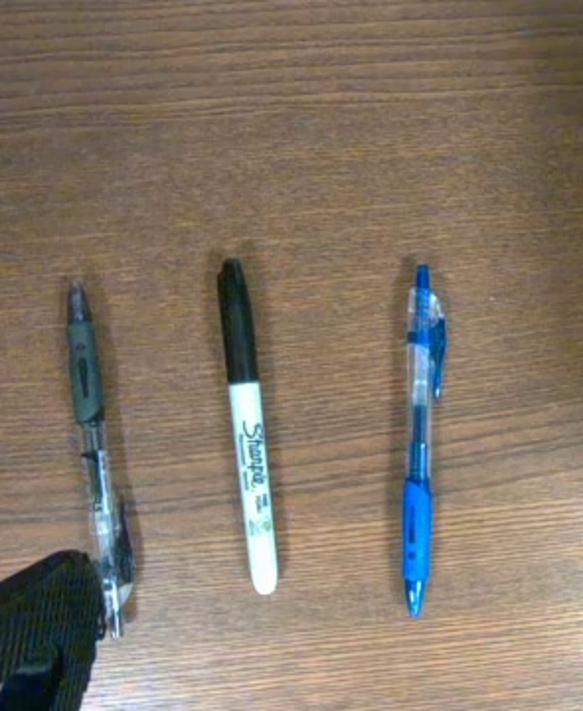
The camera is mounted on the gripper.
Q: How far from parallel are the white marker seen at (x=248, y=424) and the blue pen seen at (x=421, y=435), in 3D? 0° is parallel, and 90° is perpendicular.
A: 10 degrees
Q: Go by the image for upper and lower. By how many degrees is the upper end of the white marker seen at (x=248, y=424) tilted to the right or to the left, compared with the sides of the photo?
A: 6 degrees to the left
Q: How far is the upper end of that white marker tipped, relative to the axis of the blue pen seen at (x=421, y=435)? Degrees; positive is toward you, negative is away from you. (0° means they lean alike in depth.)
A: 1
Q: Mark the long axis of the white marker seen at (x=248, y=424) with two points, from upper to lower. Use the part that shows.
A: (x=229, y=259) and (x=267, y=593)
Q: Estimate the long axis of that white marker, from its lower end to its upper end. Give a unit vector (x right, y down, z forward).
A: x=-0.11, y=-0.99, z=0.03
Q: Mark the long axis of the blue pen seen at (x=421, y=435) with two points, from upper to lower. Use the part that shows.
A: (x=429, y=265) and (x=411, y=615)
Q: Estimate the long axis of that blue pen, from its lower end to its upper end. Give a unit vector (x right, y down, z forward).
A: x=0.06, y=-1.00, z=0.06
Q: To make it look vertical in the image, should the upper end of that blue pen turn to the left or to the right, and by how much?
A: turn it 3 degrees to the left
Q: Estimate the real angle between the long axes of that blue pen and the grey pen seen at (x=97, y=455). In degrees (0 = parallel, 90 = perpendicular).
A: 12 degrees
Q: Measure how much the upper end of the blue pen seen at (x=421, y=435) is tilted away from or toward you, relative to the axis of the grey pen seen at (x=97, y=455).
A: 4 degrees away from me
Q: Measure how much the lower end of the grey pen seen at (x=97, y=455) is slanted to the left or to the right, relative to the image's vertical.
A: 9 degrees to the right
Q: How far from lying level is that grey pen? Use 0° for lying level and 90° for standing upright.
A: 1 degree
